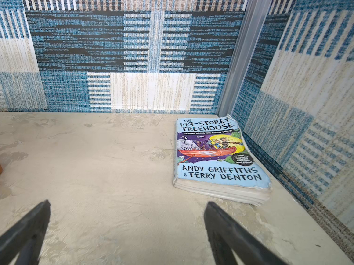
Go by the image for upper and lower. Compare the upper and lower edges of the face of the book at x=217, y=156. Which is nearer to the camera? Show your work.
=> Normal (right, down, forward): (0.04, -0.85, -0.53)
Result: The lower edge
